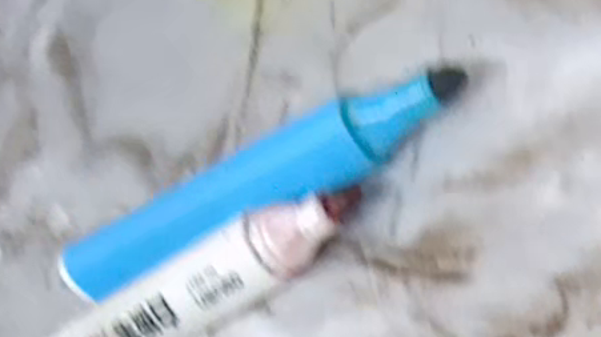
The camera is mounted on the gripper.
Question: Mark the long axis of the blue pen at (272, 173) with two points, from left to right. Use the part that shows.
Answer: (62, 278) and (466, 76)

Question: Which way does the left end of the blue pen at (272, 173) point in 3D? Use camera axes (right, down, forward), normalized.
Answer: (-0.73, 0.38, 0.57)

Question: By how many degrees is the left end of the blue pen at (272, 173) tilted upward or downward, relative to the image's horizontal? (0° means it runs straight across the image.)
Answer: Down by 27°.

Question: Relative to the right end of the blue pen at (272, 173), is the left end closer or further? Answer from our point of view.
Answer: Further.

